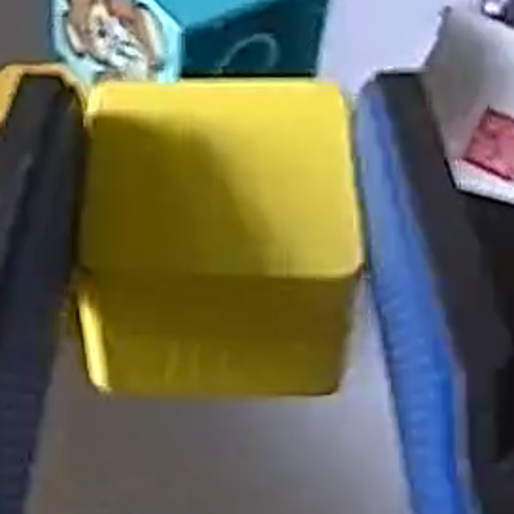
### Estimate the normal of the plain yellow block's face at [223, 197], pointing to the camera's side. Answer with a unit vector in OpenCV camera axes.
x=0.06, y=-0.32, z=-0.95

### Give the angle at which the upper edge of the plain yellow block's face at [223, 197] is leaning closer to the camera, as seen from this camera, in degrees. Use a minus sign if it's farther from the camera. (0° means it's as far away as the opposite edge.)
-22

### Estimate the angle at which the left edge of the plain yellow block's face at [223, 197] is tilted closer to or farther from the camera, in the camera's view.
closer to the camera by 2 degrees

